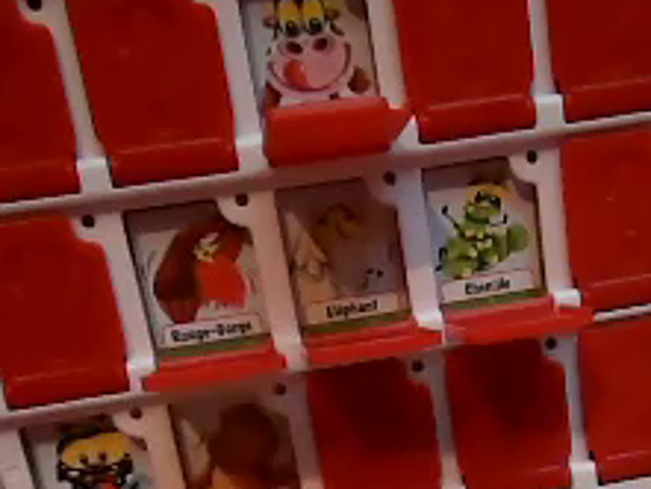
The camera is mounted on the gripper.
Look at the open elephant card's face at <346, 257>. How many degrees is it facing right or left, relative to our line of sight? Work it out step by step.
Normal (right, down, forward): (0.08, 0.01, -1.00)
Result: 5 degrees right
